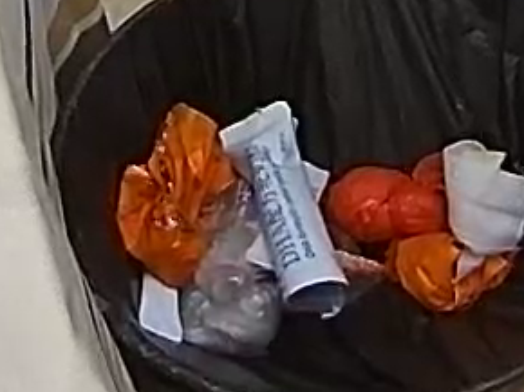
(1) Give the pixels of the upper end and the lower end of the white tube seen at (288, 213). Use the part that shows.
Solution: (253, 108) and (324, 316)
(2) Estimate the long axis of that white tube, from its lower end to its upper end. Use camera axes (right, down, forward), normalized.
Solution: [-0.20, -0.69, 0.69]
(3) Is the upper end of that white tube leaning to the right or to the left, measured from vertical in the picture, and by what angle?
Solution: Left by 19°.
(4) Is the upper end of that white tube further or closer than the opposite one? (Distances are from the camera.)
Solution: Further.
